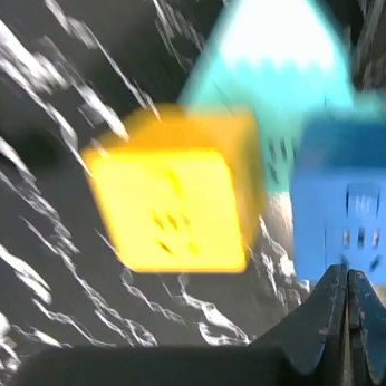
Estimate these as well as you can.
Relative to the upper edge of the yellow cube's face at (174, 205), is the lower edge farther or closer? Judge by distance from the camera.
Farther.
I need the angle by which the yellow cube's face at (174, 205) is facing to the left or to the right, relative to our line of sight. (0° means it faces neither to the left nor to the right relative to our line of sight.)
21° left.
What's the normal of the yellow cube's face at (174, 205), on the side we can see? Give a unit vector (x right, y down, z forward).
(-0.29, 0.38, -0.88)
